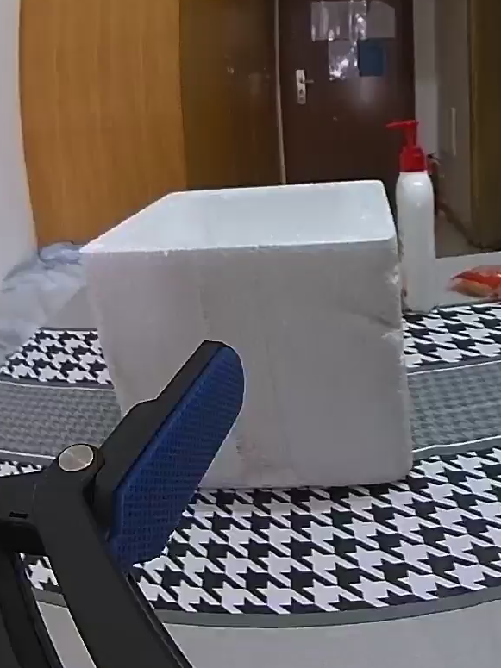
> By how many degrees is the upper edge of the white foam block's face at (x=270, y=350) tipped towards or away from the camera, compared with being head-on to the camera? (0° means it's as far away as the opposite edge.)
towards by 28 degrees
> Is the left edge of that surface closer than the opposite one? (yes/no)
no
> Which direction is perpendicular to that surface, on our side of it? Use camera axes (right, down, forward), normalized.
(-0.17, 0.44, -0.88)
